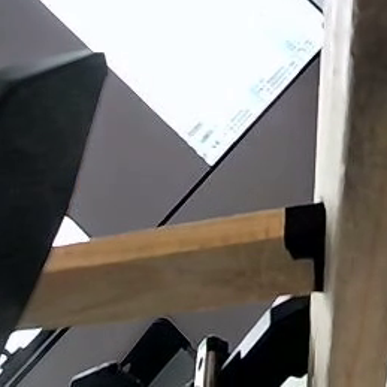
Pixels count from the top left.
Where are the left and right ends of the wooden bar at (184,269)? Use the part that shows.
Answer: (21,297) and (328,244)
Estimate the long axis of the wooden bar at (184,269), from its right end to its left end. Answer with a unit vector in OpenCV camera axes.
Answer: [-0.94, 0.16, 0.32]
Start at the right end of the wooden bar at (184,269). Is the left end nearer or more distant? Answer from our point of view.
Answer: More distant.
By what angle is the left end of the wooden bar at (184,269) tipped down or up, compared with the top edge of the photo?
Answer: Down by 10 deg.
